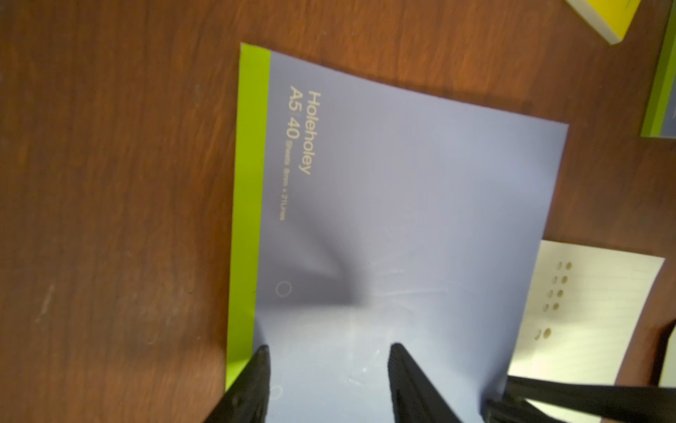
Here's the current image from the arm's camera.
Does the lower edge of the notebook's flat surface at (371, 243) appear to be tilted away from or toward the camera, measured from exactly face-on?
away
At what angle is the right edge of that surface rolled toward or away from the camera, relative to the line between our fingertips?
away by 17 degrees
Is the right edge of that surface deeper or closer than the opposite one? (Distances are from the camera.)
deeper
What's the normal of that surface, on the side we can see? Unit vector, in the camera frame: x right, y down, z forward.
x=0.32, y=0.16, z=-0.93
